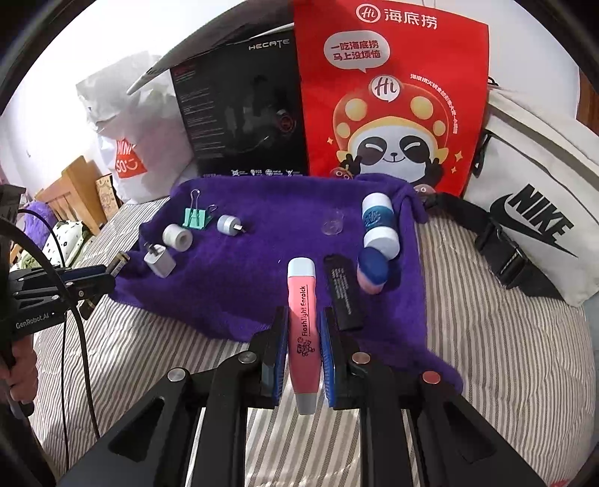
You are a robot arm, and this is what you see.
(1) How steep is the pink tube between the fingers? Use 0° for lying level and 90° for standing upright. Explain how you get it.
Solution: Ends: upper (301,257); lower (307,414)
Axis, lower to upper (right, down, forward): (-0.03, -0.83, 0.55)
Up: (-0.11, -0.70, -0.71)
Result: 11 degrees
